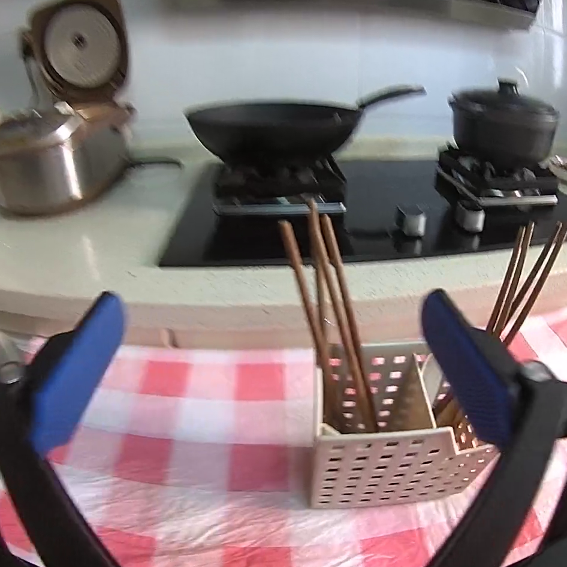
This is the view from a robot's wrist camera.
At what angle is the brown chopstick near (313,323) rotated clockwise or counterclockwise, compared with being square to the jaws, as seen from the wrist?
CCW by 16 deg
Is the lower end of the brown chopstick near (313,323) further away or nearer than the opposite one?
Further away
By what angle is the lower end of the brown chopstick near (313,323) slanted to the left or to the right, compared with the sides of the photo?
Right by 16 deg
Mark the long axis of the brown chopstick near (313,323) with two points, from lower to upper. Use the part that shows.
(341,424) and (283,220)
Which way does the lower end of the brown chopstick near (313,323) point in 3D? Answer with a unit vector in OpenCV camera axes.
(0.26, 0.83, 0.49)
